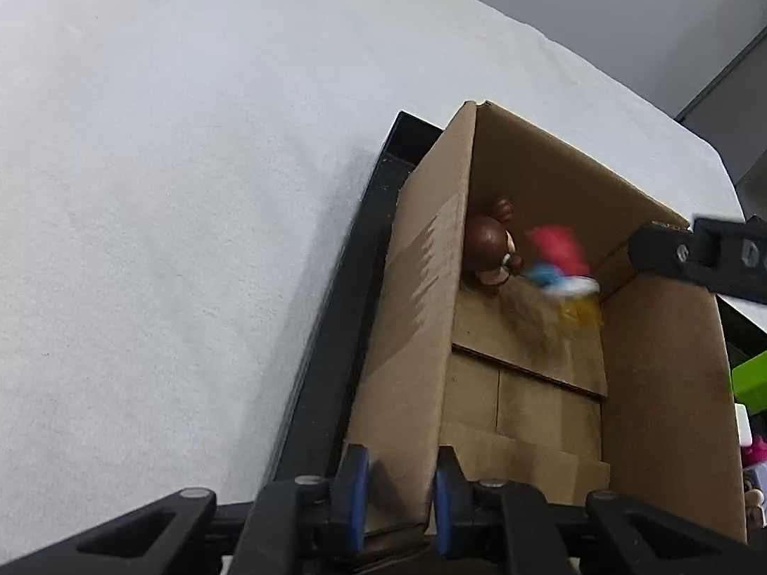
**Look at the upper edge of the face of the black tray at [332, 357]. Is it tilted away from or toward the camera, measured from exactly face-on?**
Away from the camera.

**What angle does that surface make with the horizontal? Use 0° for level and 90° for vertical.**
3°.

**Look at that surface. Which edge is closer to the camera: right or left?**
The left edge.

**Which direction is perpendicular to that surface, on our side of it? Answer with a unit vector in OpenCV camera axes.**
[0.41, -0.49, -0.77]

